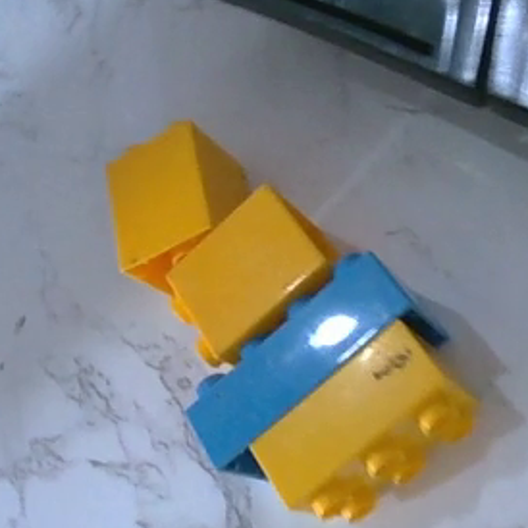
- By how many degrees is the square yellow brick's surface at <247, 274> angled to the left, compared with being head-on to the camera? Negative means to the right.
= 32
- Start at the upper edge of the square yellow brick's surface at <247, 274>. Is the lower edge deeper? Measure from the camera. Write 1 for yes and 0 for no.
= 0
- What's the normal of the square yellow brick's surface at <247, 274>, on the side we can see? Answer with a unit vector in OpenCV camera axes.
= x=-0.48, y=-0.32, z=-0.82
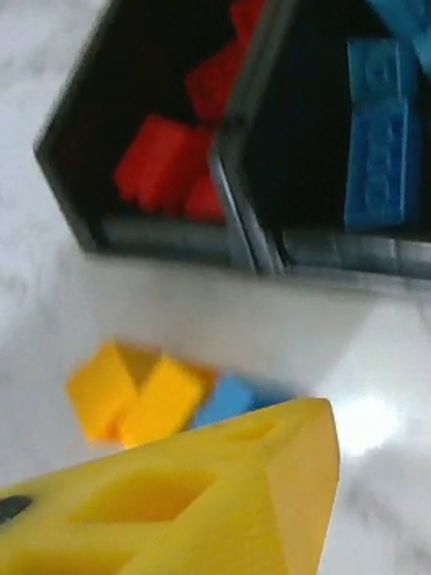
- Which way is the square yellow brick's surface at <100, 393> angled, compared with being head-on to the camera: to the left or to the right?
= To the left.
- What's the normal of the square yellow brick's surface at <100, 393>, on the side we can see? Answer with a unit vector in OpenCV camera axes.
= x=-0.66, y=-0.28, z=-0.70
